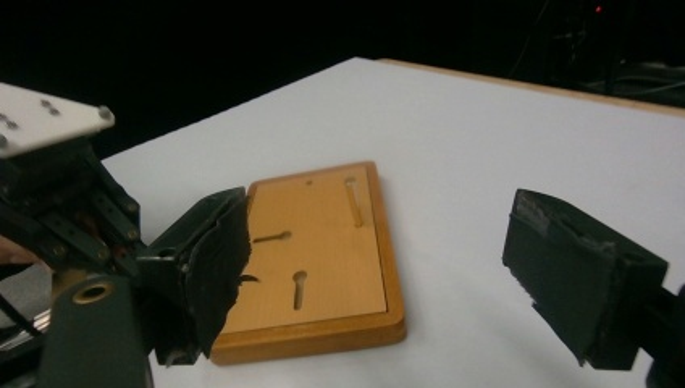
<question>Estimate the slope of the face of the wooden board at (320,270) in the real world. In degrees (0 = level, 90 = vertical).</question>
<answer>1°.</answer>
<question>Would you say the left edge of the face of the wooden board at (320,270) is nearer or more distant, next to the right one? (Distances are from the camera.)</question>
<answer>More distant.</answer>
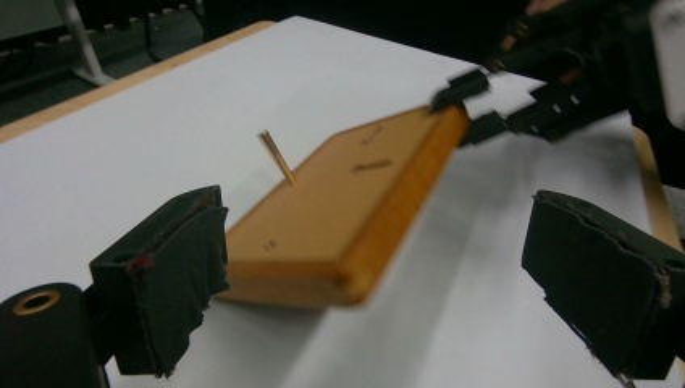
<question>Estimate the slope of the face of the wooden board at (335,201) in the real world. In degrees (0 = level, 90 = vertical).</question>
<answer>36°.</answer>
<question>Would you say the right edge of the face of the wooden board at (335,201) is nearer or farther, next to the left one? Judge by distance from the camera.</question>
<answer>Nearer.</answer>
